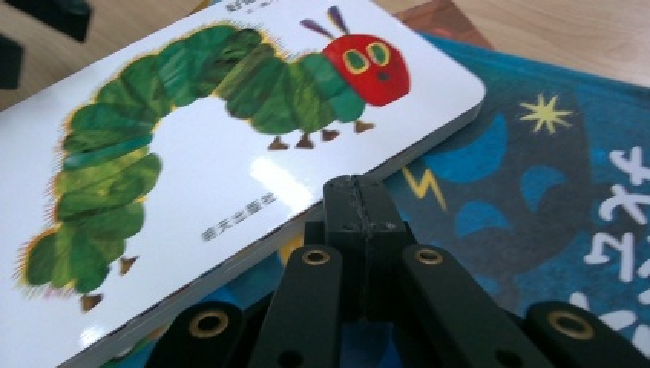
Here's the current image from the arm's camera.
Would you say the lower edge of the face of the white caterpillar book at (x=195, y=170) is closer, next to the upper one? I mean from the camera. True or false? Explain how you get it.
Normal (right, down, forward): (-0.12, -0.49, -0.86)
Result: True.
